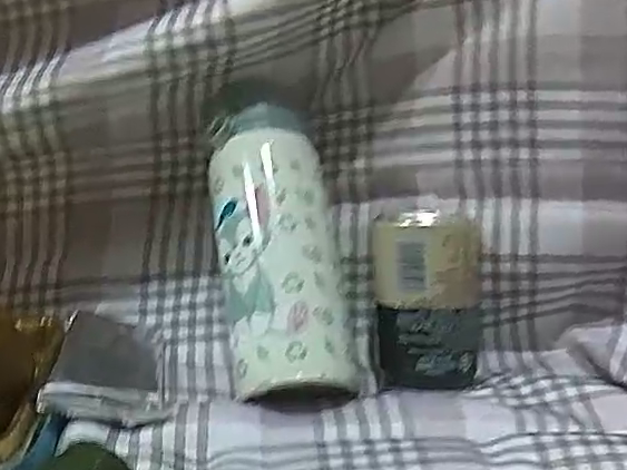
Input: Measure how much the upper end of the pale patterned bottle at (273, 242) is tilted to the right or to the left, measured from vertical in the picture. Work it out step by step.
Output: Ends: upper (251, 84); lower (292, 401)
Result: 7 degrees to the left
